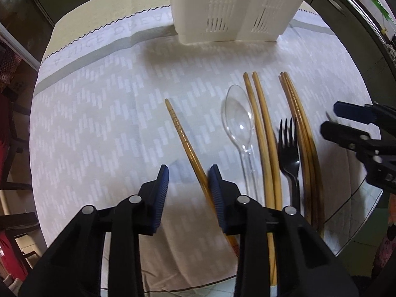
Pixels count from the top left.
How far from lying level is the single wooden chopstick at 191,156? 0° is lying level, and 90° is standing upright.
0 degrees
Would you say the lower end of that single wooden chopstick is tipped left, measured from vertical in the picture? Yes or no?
No
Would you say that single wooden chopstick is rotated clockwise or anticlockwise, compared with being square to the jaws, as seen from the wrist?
Anticlockwise
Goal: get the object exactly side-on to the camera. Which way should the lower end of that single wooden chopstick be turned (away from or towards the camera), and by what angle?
Turn it 4 degrees away from the camera
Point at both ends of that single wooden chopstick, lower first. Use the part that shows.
217,213 and 166,98
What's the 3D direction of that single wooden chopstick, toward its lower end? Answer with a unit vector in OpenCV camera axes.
[0.41, 0.91, -0.09]
